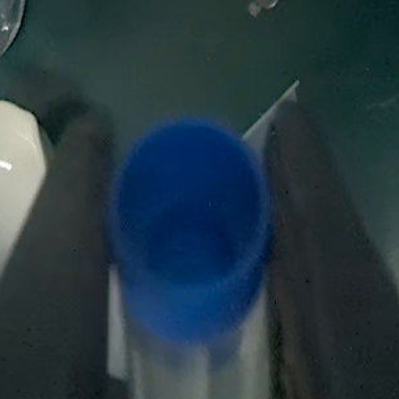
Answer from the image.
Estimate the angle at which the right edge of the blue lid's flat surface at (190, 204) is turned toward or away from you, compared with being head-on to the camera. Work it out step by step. Normal (right, down, forward): (0.03, 0.45, -0.89)
Result: 2 deg away.
